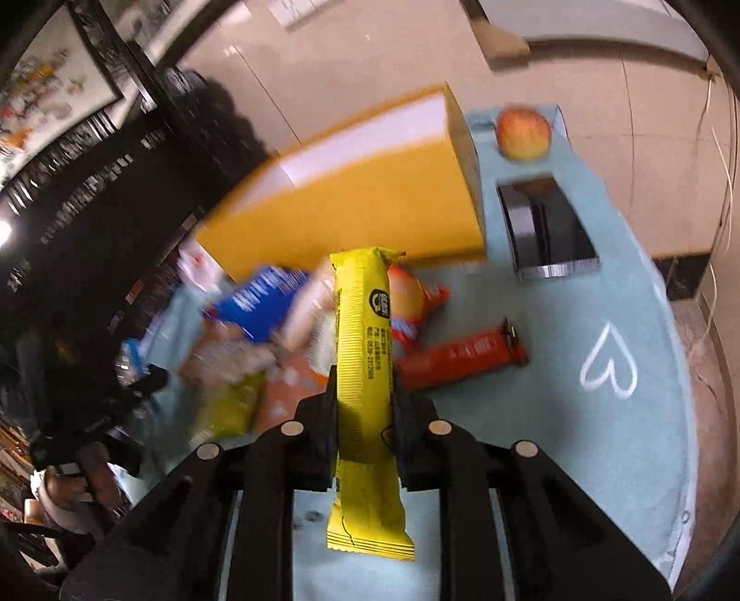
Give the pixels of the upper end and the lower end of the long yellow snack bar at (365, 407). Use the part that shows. (361, 246) and (370, 563)
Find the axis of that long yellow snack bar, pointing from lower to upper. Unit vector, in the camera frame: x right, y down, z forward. x=-0.03, y=-0.94, z=0.33
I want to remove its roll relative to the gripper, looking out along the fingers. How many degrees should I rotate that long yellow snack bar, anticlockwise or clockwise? turn it clockwise by 2 degrees
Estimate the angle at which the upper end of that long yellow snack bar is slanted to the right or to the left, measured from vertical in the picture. left by 2 degrees
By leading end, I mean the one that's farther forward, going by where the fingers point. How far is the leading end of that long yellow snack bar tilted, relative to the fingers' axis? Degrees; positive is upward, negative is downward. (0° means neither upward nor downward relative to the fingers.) 56
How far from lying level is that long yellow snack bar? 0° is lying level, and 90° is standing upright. 23 degrees
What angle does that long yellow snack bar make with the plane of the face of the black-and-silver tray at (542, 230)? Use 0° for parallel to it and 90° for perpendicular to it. 24 degrees
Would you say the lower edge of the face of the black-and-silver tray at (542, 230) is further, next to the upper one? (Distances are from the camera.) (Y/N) N
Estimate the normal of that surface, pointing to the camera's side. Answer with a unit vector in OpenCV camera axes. x=-0.46, y=-0.63, z=-0.63
